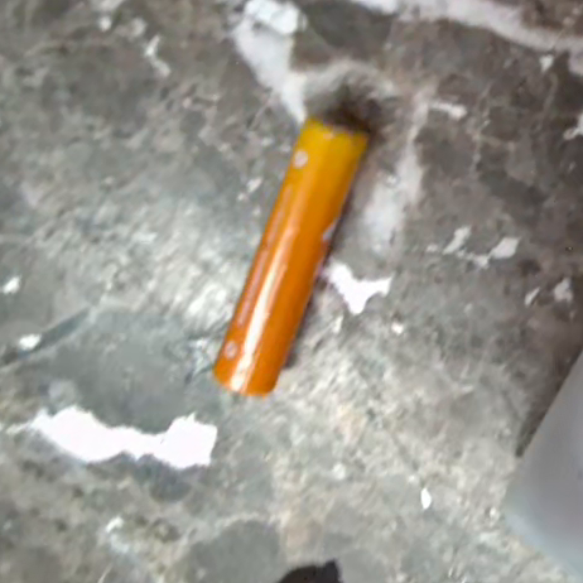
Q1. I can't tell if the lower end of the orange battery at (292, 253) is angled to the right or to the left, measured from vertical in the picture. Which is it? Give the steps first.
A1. Ends: lower (239, 394); upper (341, 123)
Result: to the left

